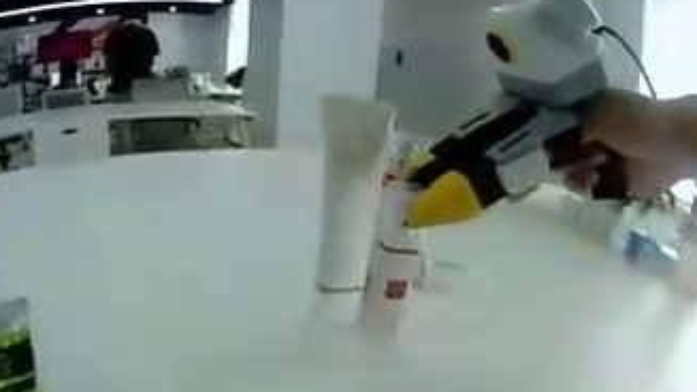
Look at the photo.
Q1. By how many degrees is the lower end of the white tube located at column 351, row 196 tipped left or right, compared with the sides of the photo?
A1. 6° left

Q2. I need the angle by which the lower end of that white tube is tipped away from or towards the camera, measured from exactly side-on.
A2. 12° away from the camera

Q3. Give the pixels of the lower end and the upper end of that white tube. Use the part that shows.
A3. column 339, row 294 and column 358, row 98

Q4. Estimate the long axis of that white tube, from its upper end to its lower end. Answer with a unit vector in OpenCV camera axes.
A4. x=-0.11, y=0.97, z=0.20

